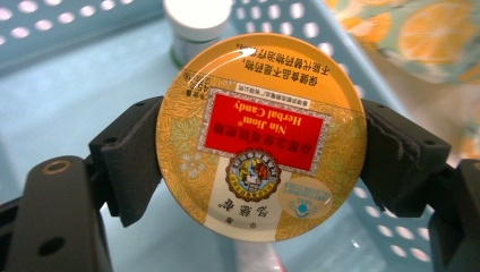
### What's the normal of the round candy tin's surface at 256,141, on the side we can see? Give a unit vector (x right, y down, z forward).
x=-0.08, y=0.13, z=-0.99

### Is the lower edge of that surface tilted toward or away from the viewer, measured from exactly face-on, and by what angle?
9 degrees away

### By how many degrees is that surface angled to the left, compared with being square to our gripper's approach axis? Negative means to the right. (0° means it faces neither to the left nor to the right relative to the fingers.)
5

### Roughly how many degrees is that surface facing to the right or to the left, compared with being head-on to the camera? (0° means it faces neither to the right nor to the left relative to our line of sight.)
1 degree left

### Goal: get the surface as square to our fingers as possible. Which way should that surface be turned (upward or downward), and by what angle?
turn it 10 degrees down

